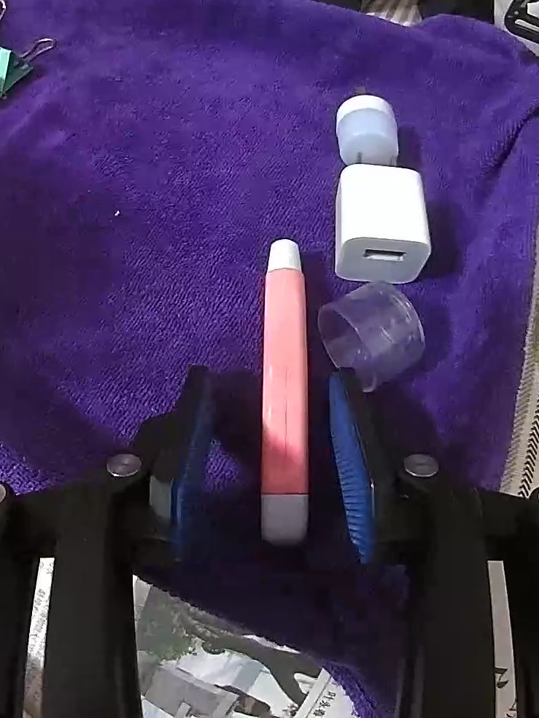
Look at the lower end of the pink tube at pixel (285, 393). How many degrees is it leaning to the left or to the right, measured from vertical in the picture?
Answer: to the right by 1°
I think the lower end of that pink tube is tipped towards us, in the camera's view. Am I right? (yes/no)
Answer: yes
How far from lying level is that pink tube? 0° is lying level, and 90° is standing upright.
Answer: 2°
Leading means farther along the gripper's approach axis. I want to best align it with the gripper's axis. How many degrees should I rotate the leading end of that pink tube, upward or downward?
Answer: turn it downward by 45°
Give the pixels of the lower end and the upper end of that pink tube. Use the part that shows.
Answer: (288, 545) and (281, 240)
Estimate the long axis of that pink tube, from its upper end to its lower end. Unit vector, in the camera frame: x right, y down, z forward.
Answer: [0.01, 0.95, -0.31]
